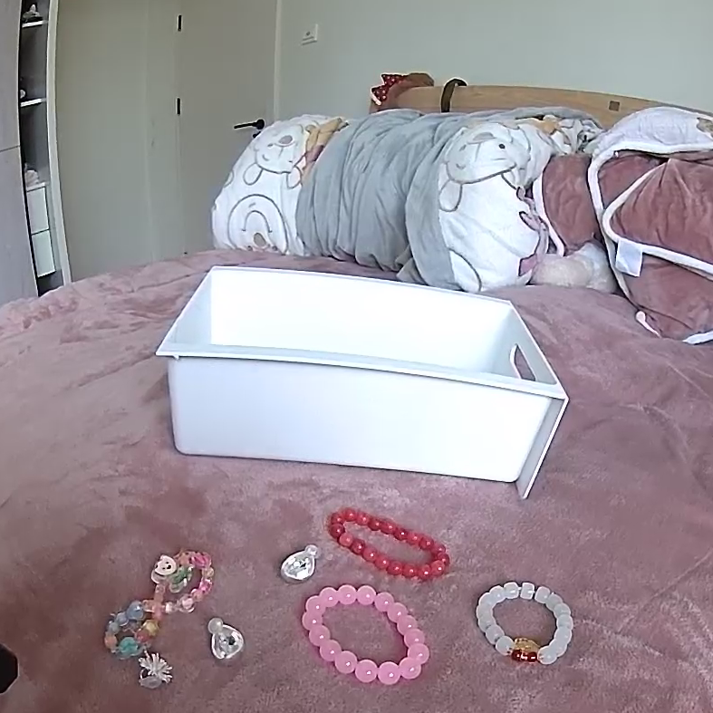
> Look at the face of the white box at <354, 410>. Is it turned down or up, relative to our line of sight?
down
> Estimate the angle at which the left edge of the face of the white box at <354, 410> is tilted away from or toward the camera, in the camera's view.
0 degrees
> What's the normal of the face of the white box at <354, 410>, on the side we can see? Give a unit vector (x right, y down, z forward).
(0.00, 0.53, -0.85)
